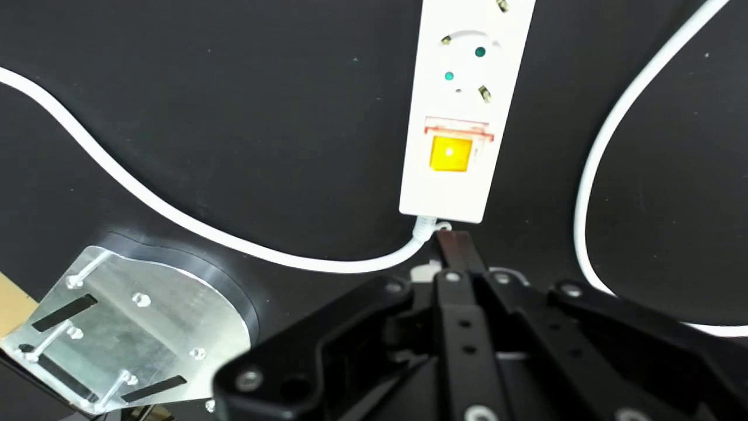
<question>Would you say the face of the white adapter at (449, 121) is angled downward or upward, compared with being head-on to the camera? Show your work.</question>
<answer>Normal (right, down, forward): (-0.17, 0.47, -0.86)
Result: Down</answer>
